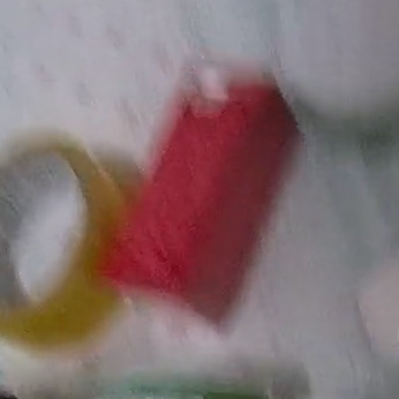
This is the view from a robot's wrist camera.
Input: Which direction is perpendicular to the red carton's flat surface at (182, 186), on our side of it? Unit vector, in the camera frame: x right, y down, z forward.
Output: [-0.42, -0.43, -0.80]
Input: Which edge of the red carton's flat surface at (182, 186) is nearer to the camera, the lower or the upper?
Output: lower
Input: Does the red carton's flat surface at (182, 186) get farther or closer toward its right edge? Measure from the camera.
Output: closer
